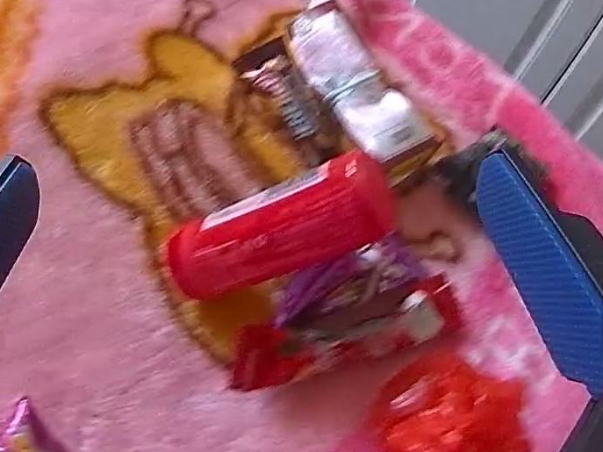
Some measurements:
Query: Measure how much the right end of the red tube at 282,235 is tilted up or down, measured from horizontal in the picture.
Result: 21° up.
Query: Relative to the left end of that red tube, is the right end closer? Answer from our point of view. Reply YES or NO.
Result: YES
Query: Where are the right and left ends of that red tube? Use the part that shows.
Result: 393,188 and 169,275
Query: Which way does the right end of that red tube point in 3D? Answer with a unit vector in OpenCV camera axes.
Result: [0.85, -0.35, -0.40]
